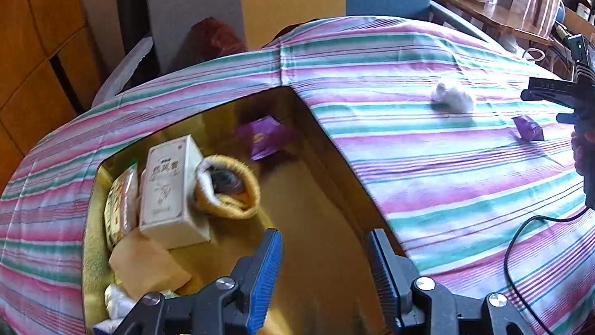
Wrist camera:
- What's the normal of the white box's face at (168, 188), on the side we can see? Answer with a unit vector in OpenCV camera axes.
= [-0.10, -0.57, -0.81]
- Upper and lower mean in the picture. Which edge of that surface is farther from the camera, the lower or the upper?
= Upper.
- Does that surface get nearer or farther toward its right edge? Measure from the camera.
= Nearer.
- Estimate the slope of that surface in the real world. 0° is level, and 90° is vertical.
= 5°.
